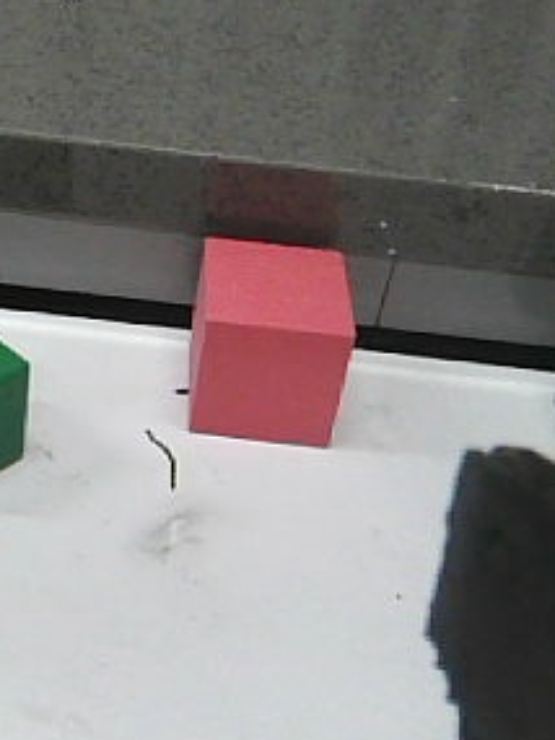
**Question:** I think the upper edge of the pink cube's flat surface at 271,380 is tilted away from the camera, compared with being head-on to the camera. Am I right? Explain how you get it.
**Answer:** Normal (right, down, forward): [0.02, 0.65, -0.76]
Result: no

